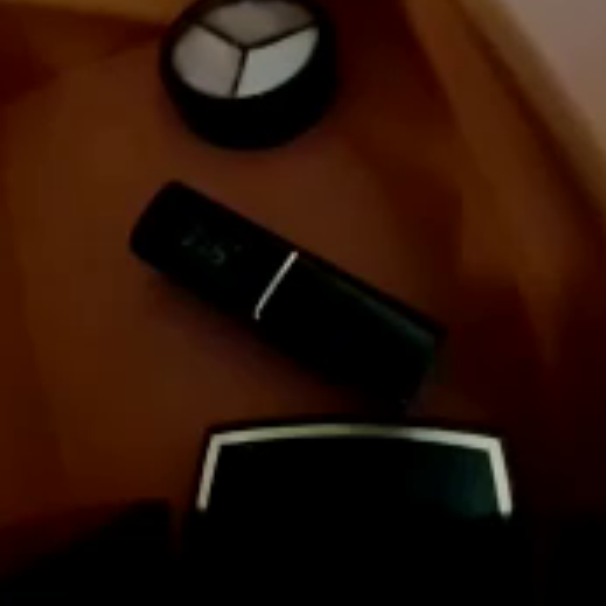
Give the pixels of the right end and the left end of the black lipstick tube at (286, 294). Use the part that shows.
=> (428, 373) and (142, 212)
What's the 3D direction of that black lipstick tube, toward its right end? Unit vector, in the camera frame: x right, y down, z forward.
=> (0.84, 0.47, -0.26)
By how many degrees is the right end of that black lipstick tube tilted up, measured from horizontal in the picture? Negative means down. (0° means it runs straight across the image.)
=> -29
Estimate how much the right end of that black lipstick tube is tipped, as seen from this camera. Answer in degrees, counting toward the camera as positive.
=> 19
